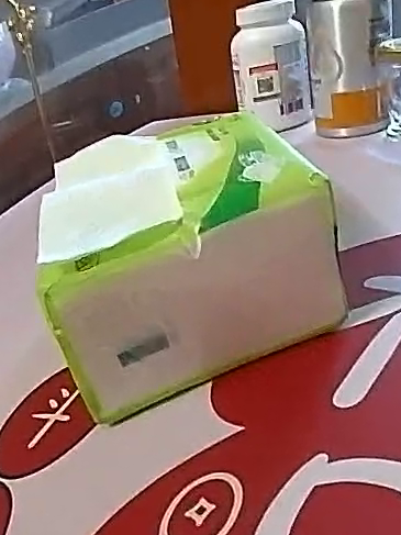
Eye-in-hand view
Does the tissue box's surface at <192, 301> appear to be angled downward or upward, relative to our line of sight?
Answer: downward
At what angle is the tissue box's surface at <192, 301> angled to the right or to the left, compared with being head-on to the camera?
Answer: to the right by 10°
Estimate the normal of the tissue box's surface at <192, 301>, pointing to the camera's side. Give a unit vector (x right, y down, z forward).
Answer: x=0.15, y=0.40, z=-0.90
